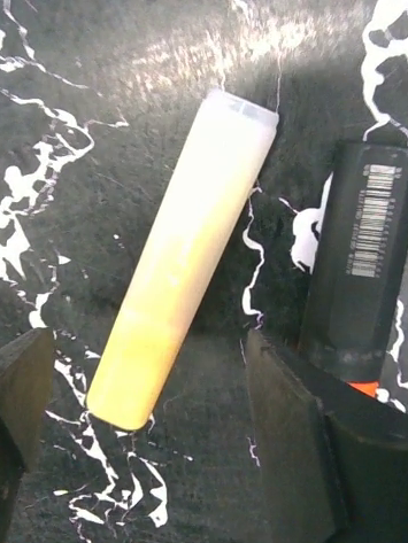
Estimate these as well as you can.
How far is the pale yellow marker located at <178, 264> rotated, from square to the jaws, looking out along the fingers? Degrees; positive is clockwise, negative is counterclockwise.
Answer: 24
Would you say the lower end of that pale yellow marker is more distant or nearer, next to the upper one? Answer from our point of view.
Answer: More distant
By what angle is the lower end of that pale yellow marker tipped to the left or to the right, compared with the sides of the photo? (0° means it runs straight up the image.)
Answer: 23° to the left
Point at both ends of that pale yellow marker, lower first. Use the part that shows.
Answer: <110, 423> and <247, 101>
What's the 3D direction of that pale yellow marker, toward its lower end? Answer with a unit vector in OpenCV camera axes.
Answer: x=-0.39, y=0.87, z=0.30
